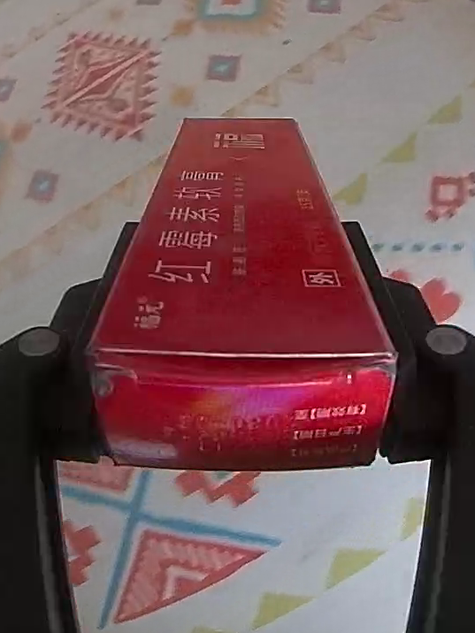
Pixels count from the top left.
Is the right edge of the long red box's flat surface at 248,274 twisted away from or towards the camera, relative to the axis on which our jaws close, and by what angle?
0°.
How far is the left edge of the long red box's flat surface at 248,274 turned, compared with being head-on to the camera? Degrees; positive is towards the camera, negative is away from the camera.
2
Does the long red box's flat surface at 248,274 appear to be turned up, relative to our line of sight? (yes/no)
Yes.
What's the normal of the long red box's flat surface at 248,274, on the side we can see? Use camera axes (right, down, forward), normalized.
[0.01, -0.76, -0.64]
